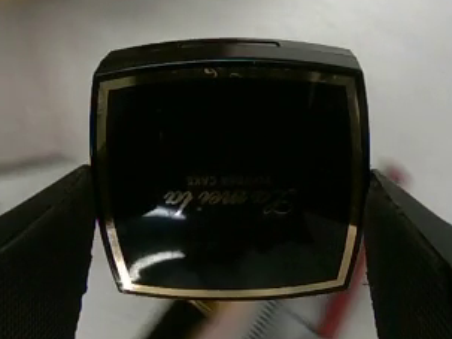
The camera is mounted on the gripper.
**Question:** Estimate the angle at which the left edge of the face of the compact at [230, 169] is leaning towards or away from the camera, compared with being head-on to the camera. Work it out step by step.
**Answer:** Normal (right, down, forward): [-0.06, 0.38, -0.92]
Result: 3 degrees away from the camera

